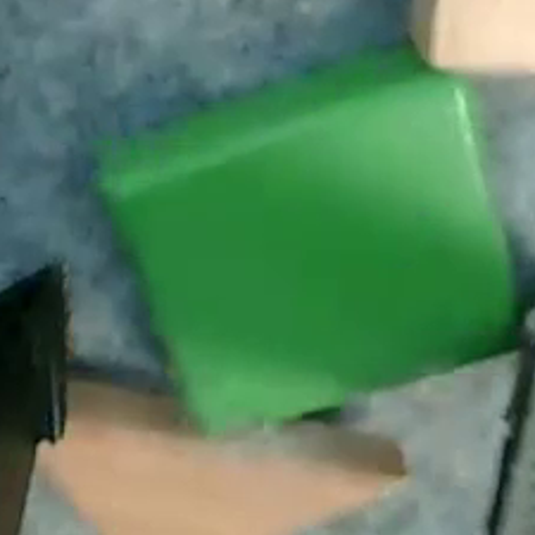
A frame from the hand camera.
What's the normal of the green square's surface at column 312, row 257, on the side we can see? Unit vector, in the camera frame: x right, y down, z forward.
(0.13, 0.54, -0.83)
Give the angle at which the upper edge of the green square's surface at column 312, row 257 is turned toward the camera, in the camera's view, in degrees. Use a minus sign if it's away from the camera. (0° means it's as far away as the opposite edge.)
32
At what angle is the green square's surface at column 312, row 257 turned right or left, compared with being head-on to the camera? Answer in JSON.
{"direction": "right", "degrees": 11}
